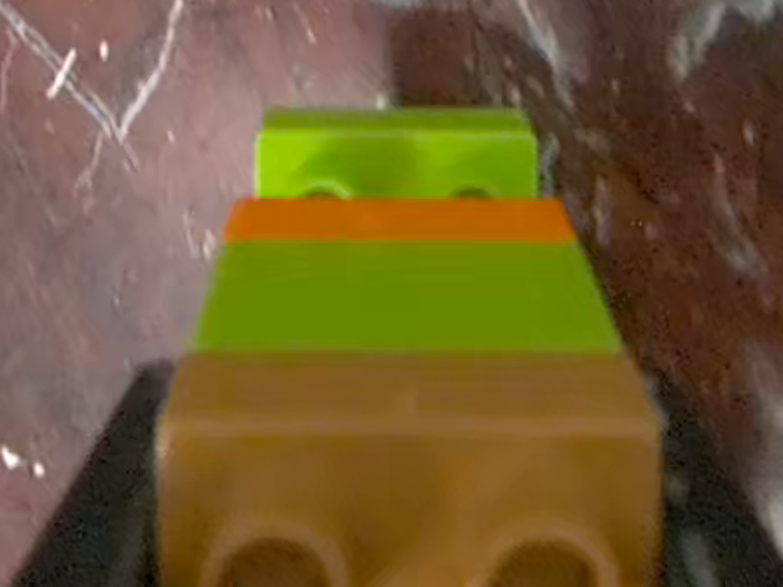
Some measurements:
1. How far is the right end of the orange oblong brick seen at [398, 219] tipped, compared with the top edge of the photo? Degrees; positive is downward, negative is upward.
0
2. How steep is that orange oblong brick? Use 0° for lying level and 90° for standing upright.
33 deg.
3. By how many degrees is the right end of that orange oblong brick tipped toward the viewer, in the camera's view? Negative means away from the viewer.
-2
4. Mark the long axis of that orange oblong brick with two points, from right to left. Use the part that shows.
[573, 219] and [224, 219]
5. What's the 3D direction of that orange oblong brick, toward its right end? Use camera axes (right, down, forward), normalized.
(1.00, 0.00, 0.02)
